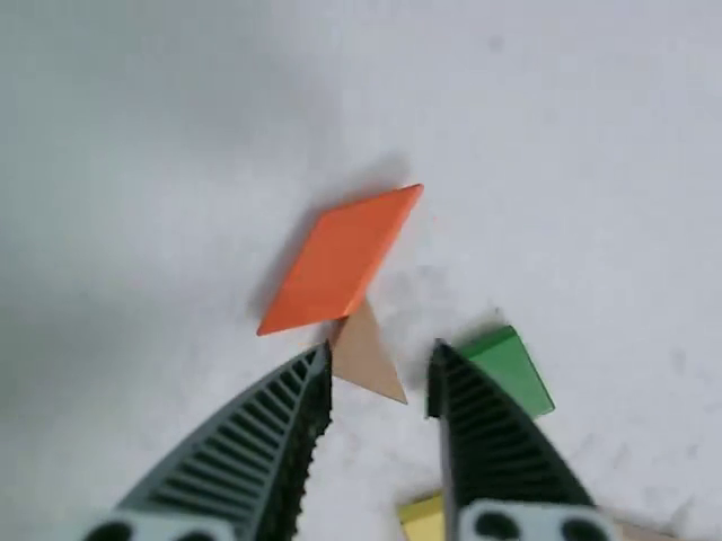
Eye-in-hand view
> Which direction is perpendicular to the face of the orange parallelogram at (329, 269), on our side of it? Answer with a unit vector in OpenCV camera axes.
(-0.58, -0.31, -0.75)
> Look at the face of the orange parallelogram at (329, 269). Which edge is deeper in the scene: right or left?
the left edge
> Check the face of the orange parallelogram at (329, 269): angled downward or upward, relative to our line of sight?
upward
